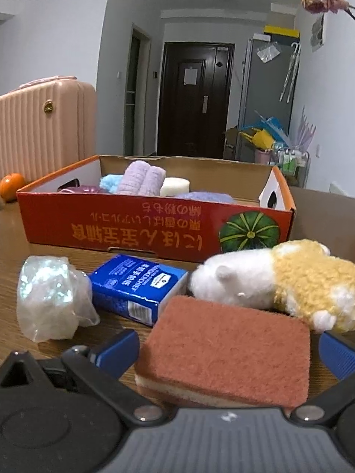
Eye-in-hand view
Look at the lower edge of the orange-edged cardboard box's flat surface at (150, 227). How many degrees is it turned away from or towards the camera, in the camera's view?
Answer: 28° away
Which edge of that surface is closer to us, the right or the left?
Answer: right
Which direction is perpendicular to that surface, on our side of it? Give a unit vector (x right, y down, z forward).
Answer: x=-0.23, y=0.48, z=-0.85
